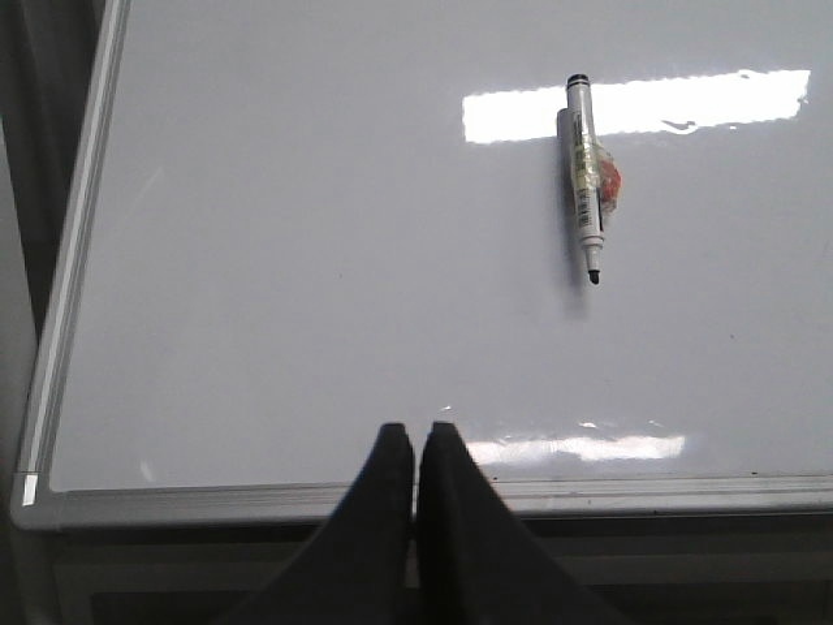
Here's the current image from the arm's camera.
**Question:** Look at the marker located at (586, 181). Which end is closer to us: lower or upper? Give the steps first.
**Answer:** Ends: upper (576, 74); lower (596, 283)
Axis, lower to upper (right, down, forward): (0.00, -0.96, 0.29)
Result: the lower end

